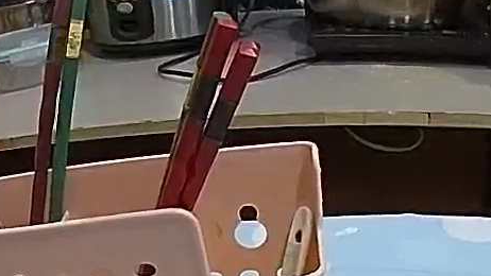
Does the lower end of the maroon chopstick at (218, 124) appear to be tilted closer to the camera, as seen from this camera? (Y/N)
N
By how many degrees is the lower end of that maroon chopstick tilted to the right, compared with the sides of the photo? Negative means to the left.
-22
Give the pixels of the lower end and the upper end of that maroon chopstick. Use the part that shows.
(184, 208) and (252, 40)
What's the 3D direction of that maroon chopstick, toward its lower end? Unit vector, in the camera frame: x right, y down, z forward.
(-0.34, 0.79, 0.50)
